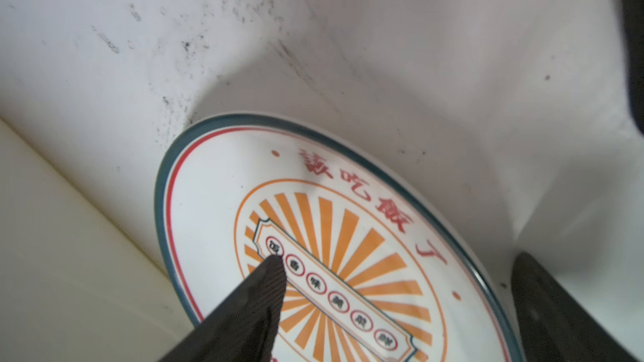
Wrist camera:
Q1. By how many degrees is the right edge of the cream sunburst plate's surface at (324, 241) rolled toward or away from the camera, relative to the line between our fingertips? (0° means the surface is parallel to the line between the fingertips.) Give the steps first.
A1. Normal (right, down, forward): [-0.53, 0.48, -0.69]
Line between the fingertips: [0.97, 0.04, -0.26]
Result: 19 degrees toward

